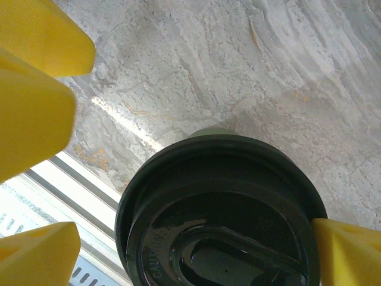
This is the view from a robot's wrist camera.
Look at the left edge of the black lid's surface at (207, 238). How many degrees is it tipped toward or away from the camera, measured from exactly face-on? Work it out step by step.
Normal (right, down, forward): x=-0.12, y=0.23, z=-0.97
Result: away by 4°
